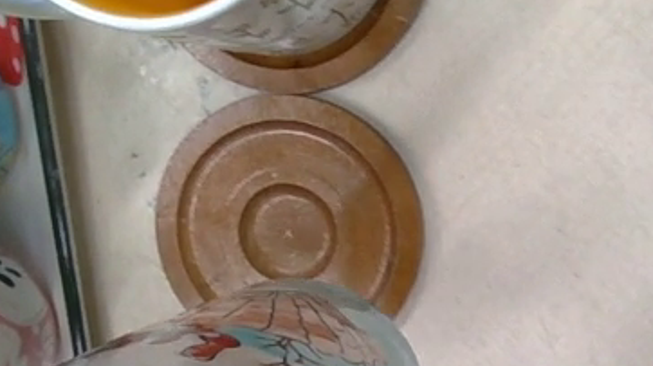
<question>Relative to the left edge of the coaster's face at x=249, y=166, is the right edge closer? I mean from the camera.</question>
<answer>yep</answer>
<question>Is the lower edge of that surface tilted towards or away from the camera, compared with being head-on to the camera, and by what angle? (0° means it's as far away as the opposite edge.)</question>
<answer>7° away from the camera</answer>
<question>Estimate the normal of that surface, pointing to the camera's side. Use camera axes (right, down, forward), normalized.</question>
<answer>[-0.22, 0.12, -0.97]</answer>
